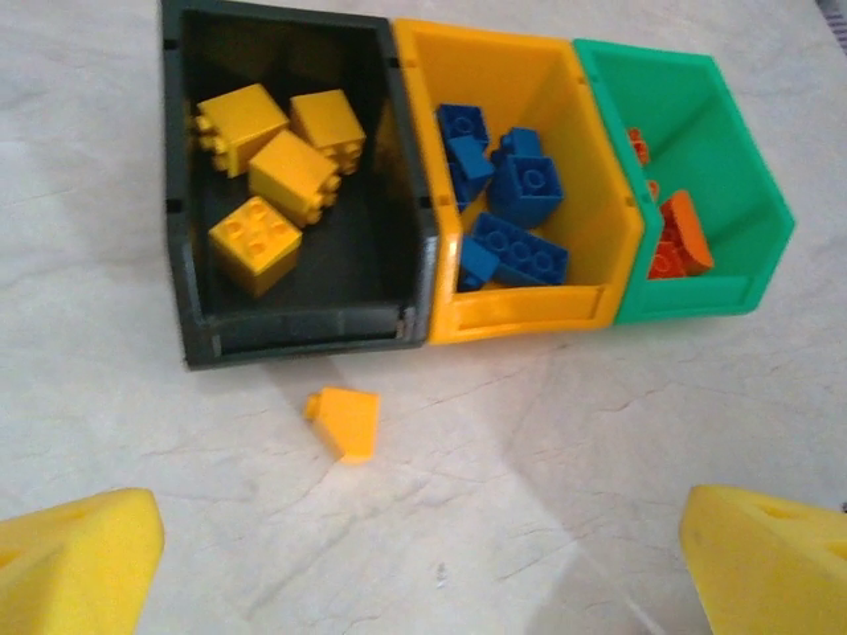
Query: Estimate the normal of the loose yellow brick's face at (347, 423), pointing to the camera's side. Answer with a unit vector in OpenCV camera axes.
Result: (0.28, -0.35, -0.89)
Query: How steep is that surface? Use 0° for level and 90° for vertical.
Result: 1°
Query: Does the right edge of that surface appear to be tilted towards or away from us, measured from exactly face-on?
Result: away from us
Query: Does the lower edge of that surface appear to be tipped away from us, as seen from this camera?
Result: nope
